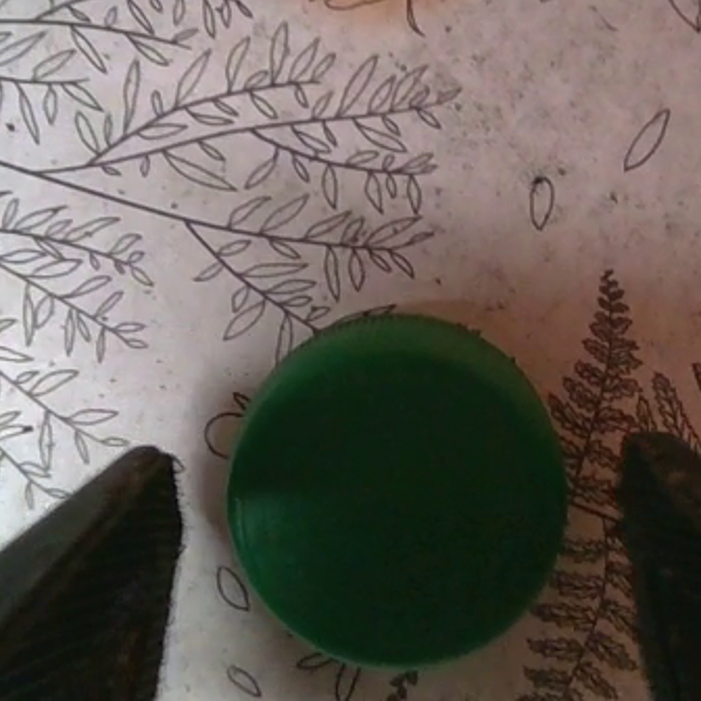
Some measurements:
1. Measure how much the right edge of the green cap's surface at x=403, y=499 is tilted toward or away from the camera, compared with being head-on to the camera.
toward by 1 deg
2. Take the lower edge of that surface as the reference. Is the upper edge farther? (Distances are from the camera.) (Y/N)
N
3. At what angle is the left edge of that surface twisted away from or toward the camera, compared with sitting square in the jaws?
away by 1 deg
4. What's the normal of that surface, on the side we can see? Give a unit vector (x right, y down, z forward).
[-0.08, 0.21, -0.98]
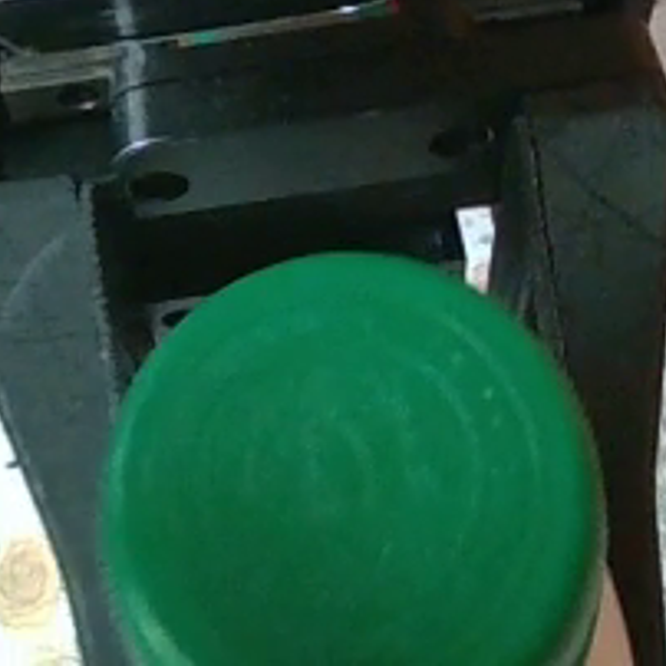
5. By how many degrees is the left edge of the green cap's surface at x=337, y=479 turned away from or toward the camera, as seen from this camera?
away by 3 deg
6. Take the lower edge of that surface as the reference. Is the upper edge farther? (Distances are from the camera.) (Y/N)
Y
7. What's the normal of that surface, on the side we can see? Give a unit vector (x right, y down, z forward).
[-0.06, -0.31, -0.95]
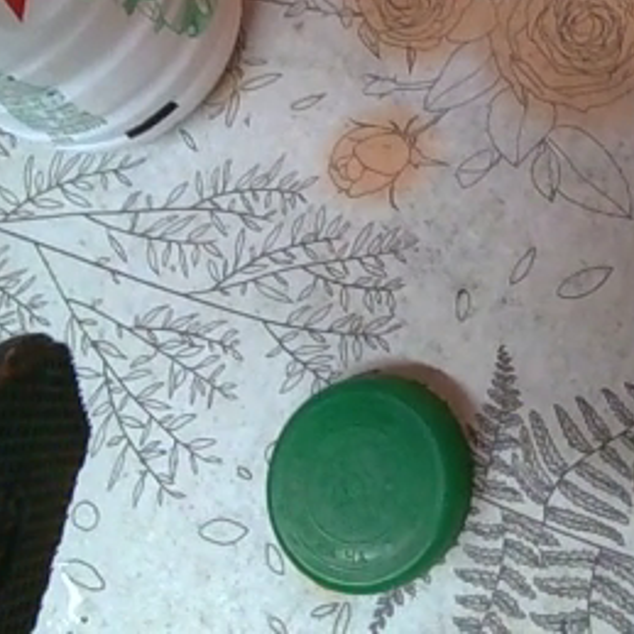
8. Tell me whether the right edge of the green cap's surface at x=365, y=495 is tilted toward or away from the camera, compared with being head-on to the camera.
toward
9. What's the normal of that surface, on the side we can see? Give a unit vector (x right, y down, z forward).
[-0.35, -0.08, -0.93]
